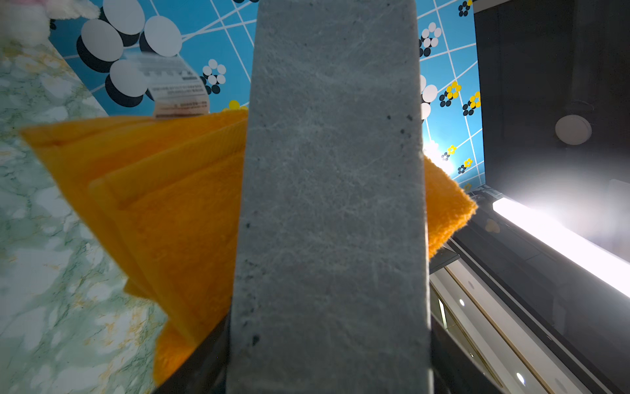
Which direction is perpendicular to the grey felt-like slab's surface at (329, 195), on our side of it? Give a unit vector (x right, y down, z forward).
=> (-0.06, -0.10, -0.99)
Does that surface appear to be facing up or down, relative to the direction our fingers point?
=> up
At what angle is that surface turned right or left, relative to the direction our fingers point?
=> left by 1 deg
